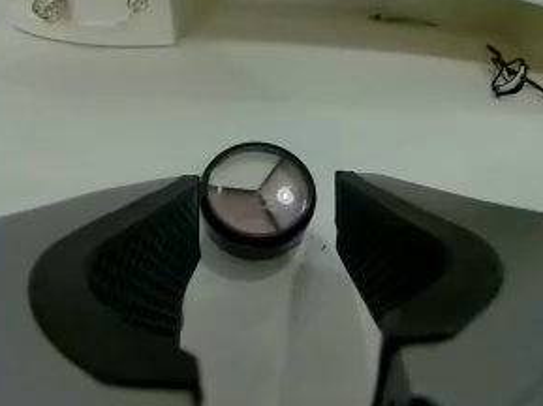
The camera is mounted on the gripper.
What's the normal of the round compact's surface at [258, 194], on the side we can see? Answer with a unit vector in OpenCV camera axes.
[0.11, -0.42, -0.90]

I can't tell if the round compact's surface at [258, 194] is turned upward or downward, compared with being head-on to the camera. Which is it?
Upward.

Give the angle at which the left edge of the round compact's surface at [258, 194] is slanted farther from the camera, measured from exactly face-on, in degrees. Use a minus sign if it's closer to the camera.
-5

